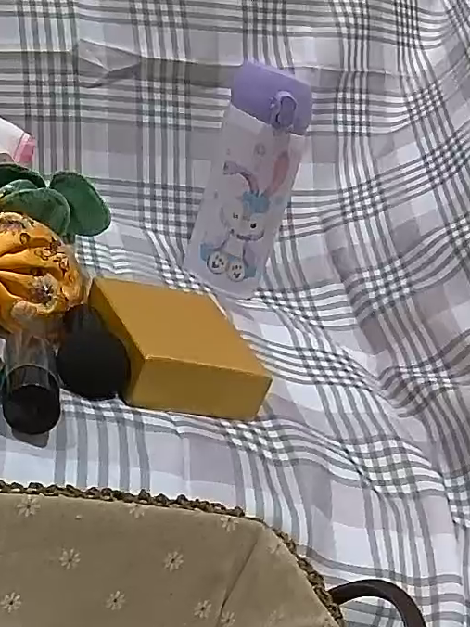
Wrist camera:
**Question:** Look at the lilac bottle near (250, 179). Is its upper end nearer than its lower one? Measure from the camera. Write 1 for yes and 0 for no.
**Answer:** 1

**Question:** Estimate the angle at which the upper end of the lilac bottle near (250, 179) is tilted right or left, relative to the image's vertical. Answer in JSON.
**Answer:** {"direction": "right", "degrees": 13}

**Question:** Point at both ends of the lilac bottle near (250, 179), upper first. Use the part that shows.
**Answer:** (273, 67) and (220, 292)

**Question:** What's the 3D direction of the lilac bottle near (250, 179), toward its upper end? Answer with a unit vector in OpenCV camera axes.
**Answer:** (0.34, -0.84, -0.42)

